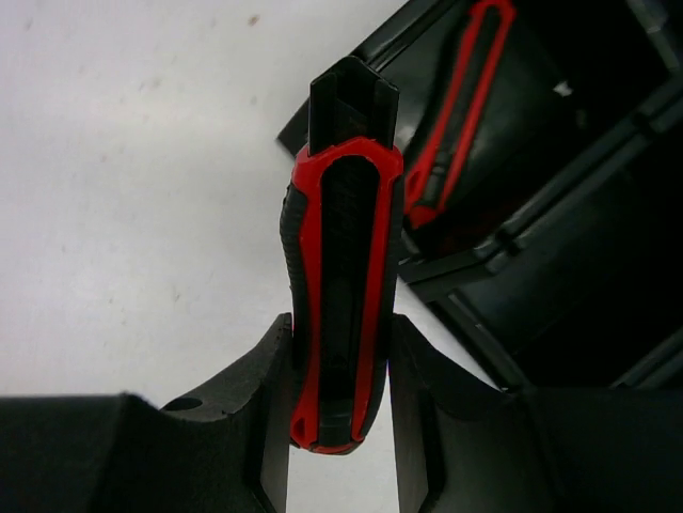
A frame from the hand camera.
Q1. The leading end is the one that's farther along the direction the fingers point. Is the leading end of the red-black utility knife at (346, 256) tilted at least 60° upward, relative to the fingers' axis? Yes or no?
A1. Yes

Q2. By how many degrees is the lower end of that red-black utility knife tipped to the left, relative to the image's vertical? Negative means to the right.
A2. 2

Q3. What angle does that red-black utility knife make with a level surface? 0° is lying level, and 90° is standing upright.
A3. 17°

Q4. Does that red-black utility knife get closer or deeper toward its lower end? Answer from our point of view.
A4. Deeper

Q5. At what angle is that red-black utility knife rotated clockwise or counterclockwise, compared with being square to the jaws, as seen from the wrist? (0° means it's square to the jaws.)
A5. Clockwise by 2°

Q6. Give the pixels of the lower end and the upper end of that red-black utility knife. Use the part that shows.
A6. (339, 454) and (353, 57)

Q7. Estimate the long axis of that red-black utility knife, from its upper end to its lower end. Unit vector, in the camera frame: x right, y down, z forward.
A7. (-0.03, 0.88, 0.47)

